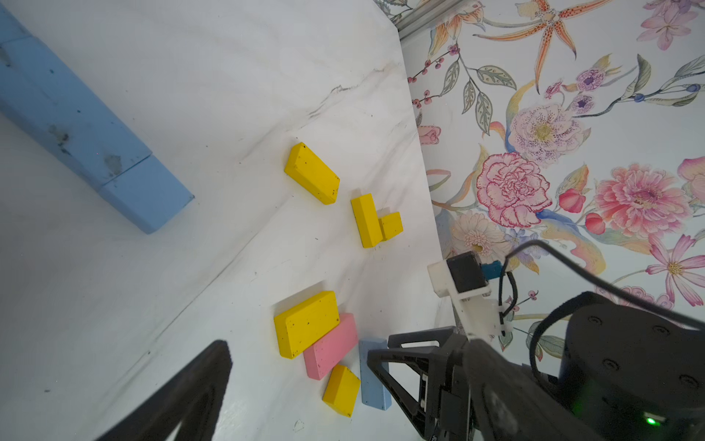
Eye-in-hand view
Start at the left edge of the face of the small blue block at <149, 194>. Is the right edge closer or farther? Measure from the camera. farther
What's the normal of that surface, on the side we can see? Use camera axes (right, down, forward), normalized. (0.79, -0.14, -0.59)
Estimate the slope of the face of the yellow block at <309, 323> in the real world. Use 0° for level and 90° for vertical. 1°
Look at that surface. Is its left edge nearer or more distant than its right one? nearer
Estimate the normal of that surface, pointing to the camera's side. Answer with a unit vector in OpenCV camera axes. (0.79, -0.14, -0.59)
